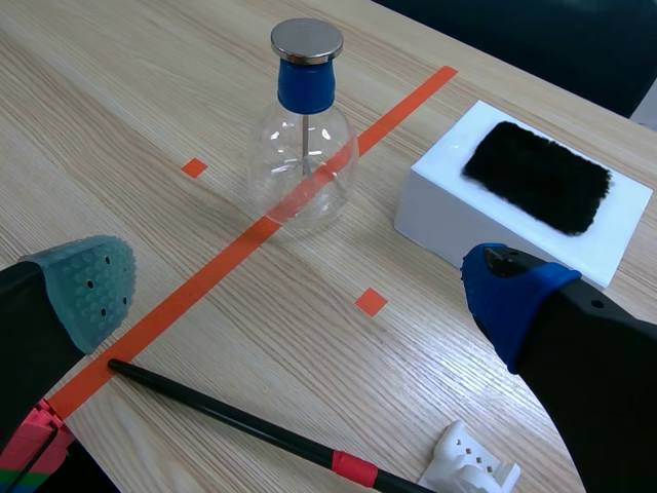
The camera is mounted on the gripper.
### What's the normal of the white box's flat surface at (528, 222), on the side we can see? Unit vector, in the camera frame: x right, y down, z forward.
[0.00, -0.49, -0.87]

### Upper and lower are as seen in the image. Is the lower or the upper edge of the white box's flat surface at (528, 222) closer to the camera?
the lower edge

